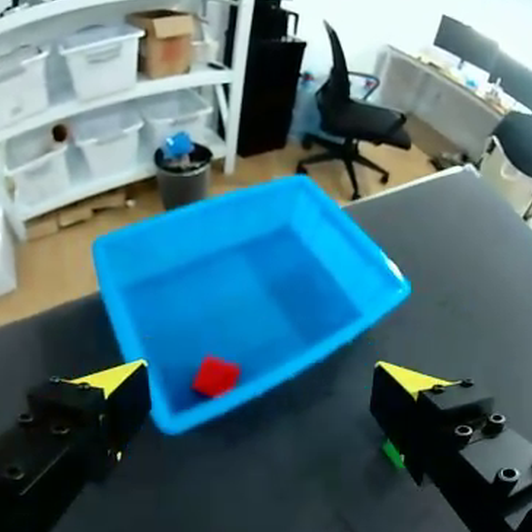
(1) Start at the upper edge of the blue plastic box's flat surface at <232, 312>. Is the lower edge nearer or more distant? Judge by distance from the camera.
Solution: Nearer
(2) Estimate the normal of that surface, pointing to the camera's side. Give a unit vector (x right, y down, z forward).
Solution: [0.17, -0.57, -0.81]
